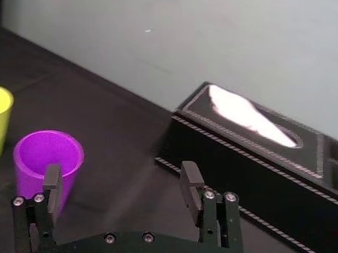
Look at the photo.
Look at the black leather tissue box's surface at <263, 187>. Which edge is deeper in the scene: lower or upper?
lower
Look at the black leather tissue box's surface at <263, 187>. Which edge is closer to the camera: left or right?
right
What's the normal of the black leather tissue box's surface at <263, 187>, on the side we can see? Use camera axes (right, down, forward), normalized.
(-0.41, 0.43, -0.80)
